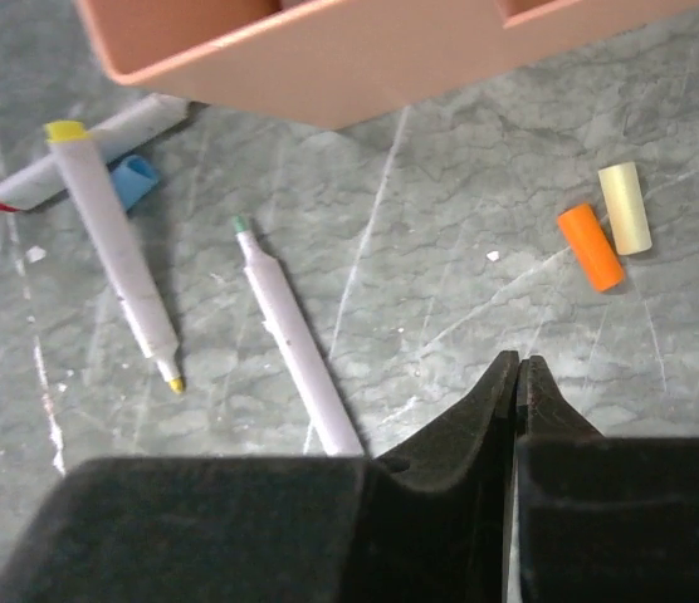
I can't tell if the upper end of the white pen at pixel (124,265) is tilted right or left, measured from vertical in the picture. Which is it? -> Left.
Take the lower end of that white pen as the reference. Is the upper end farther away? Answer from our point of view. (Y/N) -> N
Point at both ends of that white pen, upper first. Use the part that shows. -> (62,120) and (179,392)
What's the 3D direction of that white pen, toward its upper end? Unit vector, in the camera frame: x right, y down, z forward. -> [-0.25, -0.93, -0.28]
